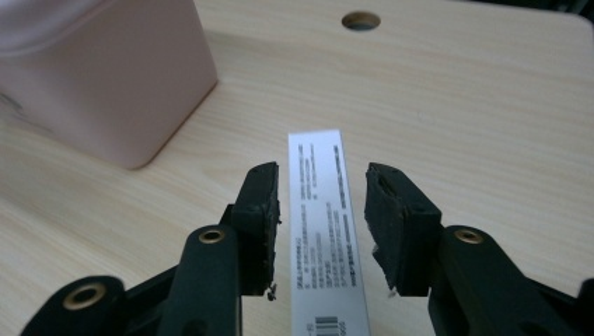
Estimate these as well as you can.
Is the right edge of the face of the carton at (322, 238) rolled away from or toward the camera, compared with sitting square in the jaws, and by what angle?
6° toward
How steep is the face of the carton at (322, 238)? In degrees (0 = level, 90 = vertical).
1°
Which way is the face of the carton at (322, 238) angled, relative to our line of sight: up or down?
Up
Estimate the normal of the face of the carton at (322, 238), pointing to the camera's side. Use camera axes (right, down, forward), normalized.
x=-0.10, y=-0.57, z=-0.81
